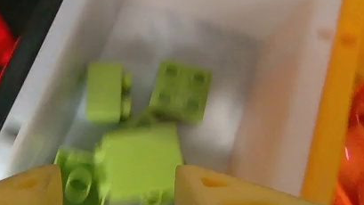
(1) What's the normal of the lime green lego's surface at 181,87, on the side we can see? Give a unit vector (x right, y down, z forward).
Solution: x=0.11, y=-0.20, z=-0.97
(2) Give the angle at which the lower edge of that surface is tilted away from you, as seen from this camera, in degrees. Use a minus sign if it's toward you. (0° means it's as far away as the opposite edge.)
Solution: -14
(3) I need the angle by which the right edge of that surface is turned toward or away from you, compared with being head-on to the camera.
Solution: 6 degrees away from me
